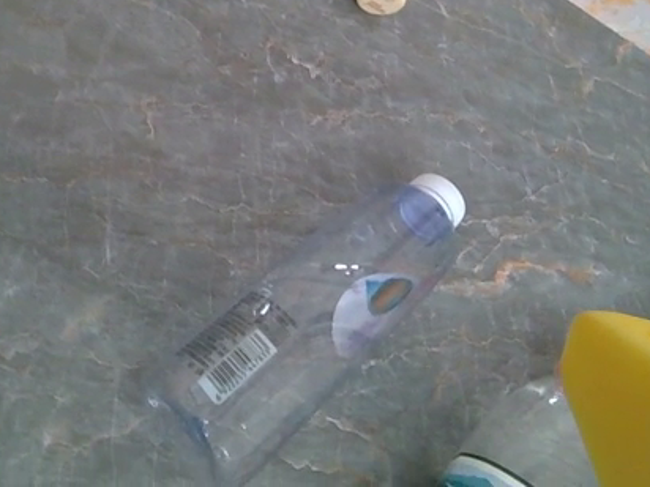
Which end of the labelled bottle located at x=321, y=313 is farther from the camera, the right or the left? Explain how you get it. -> Ends: right x=451, y=184; left x=181, y=452
Axis, left to right (right, down, forward): [0.60, -0.53, 0.60]
Result: right
